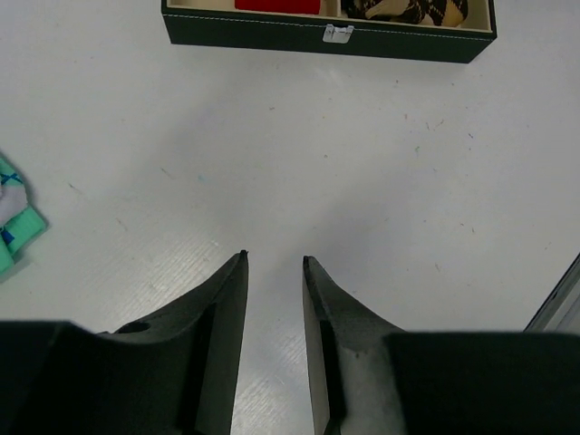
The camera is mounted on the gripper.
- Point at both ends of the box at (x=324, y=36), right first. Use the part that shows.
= (x=493, y=48) and (x=163, y=26)
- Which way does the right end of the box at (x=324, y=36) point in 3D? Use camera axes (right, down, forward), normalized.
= x=0.99, y=0.00, z=0.12
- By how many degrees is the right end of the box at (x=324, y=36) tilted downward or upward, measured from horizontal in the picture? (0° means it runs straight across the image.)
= Down by 4°
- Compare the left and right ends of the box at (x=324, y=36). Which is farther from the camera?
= Right
